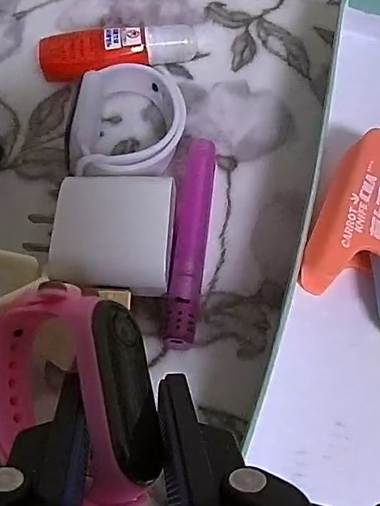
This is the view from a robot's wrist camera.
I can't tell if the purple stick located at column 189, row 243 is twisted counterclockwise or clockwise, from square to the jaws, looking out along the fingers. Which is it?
CW

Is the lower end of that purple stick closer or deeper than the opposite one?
Closer

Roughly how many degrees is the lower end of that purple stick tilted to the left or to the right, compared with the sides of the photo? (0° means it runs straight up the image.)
7 deg left

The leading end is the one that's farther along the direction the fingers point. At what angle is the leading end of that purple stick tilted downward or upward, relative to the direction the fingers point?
55 deg up

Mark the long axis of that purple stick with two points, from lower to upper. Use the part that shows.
column 176, row 349 and column 200, row 138

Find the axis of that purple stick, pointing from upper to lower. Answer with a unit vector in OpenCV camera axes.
(-0.11, 0.92, -0.38)

